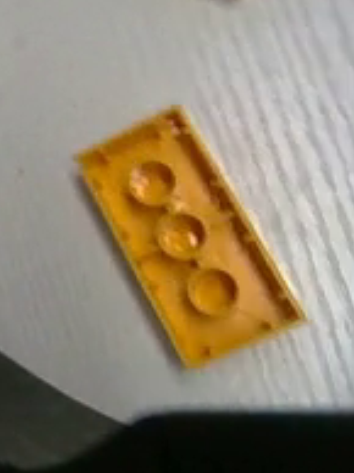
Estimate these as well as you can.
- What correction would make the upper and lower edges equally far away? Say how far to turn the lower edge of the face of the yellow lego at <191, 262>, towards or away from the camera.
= turn it away from the camera by 4°
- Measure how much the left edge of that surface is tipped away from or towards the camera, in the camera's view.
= away from the camera by 3°
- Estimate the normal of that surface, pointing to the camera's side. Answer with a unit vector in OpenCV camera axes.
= x=-0.07, y=-0.10, z=-0.99
